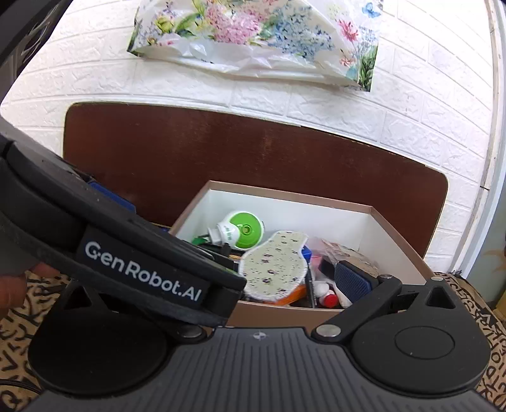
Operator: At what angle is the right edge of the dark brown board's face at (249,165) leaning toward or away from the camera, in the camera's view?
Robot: 3 deg toward
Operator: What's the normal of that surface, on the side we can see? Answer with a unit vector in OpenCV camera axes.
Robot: x=-0.04, y=0.30, z=-0.95
